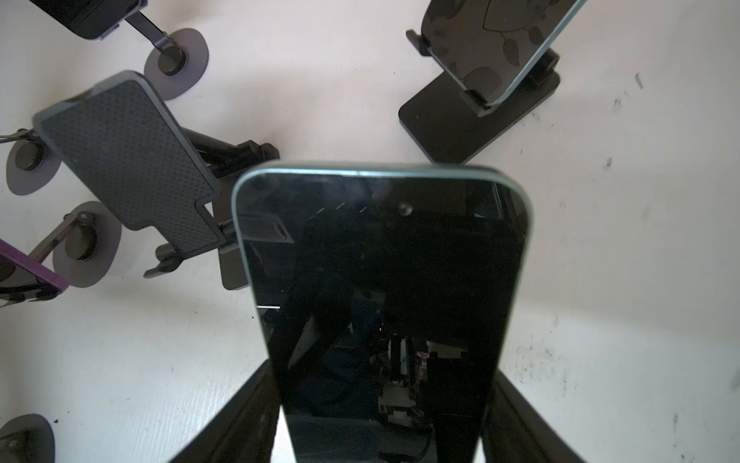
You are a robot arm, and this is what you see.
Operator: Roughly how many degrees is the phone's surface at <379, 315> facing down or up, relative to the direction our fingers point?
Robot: up by 3°
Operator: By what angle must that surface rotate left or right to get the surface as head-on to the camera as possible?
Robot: turn it right by 8°
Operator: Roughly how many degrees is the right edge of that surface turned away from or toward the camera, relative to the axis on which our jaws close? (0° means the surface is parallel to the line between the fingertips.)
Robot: toward by 6°
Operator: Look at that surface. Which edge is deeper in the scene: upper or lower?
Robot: lower
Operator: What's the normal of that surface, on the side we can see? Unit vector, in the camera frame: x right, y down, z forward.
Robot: (-0.13, 0.43, -0.89)
